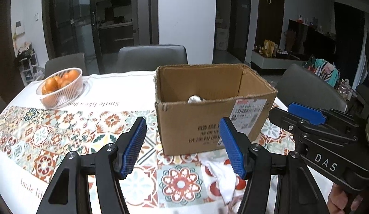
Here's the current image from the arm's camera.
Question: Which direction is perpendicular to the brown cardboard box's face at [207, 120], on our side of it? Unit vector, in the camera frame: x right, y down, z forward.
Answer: [0.14, 0.63, -0.76]

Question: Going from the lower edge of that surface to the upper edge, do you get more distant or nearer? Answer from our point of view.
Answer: nearer

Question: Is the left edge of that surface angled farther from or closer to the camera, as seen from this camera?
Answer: closer

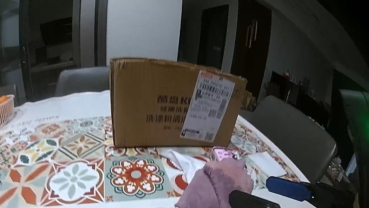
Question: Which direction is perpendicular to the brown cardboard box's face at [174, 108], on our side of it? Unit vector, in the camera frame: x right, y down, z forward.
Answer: [0.36, 0.32, -0.88]

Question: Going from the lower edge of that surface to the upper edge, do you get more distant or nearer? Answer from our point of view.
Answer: nearer

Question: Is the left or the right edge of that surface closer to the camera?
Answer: left

